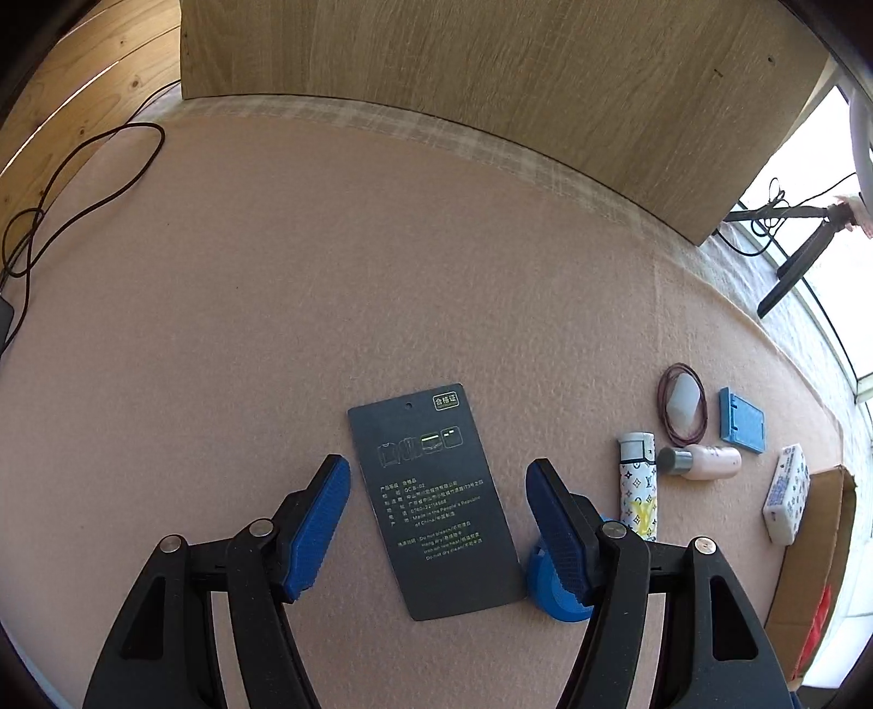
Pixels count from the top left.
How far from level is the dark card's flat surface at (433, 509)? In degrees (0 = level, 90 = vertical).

0°

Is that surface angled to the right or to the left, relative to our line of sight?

Right

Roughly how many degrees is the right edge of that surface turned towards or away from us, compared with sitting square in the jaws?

Away by 9°

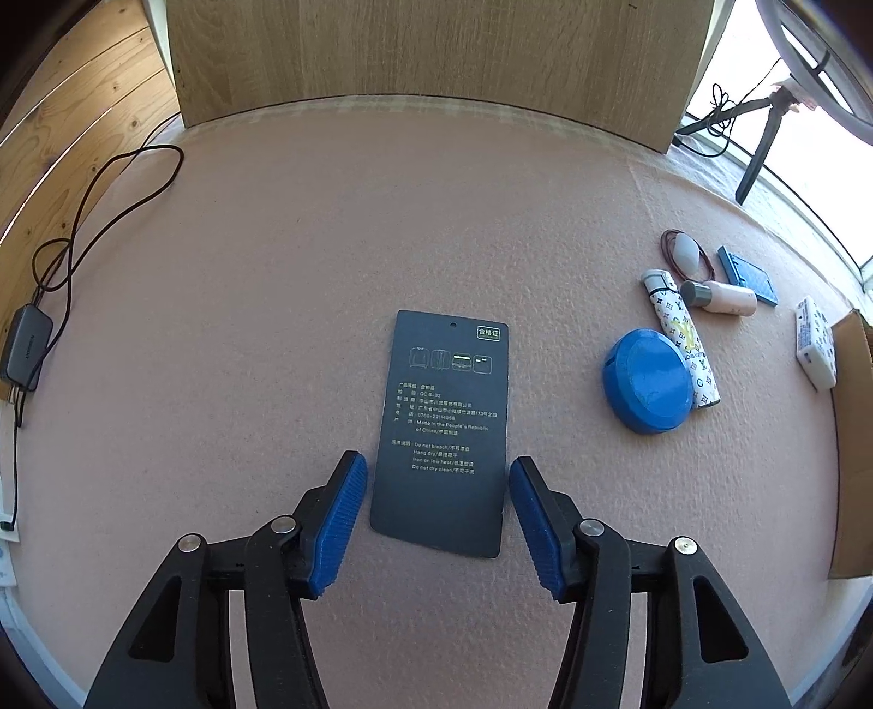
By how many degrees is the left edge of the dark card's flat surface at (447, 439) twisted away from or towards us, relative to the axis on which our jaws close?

Towards by 2°

